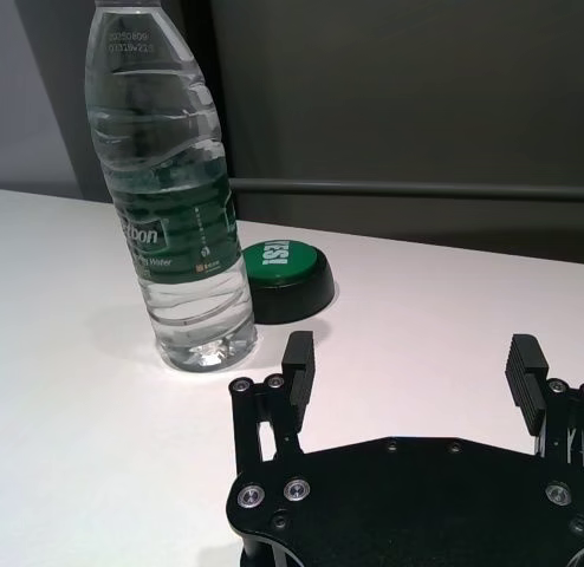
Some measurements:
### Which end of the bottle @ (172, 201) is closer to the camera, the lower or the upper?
The upper end.

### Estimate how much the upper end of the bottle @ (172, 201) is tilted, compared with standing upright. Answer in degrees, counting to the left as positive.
0

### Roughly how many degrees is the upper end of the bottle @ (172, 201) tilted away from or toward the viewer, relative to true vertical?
2° away from the viewer.

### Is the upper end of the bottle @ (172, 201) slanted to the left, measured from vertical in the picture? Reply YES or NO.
YES

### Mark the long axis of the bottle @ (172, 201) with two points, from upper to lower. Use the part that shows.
(124, 0) and (212, 369)

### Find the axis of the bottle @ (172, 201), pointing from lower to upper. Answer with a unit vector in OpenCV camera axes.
[-0.10, -0.88, -0.46]

